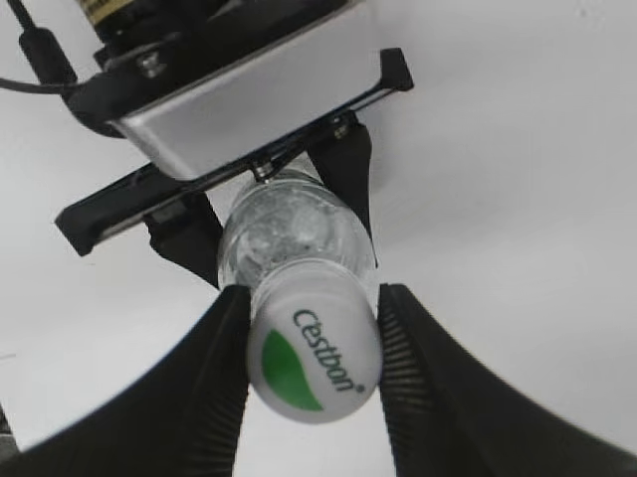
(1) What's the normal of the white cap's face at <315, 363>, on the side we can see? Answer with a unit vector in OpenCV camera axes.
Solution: (0.02, 0.24, -0.97)
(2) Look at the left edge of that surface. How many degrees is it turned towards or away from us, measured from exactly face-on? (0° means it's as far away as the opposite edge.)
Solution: 1 degree towards
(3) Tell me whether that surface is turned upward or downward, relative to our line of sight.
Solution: Down
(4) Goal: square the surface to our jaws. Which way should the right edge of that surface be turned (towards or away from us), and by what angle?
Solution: 0 degrees
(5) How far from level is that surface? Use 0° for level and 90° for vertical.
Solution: 4 degrees
